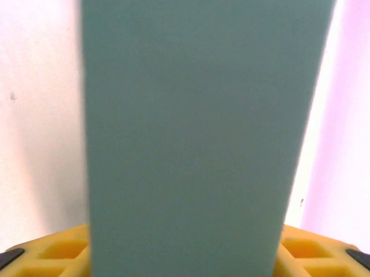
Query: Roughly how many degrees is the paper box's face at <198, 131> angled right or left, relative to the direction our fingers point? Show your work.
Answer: Normal (right, down, forward): (0.06, 0.24, -0.97)
Fingers: (0.01, -0.44, 0.90)
Result: 4 deg right
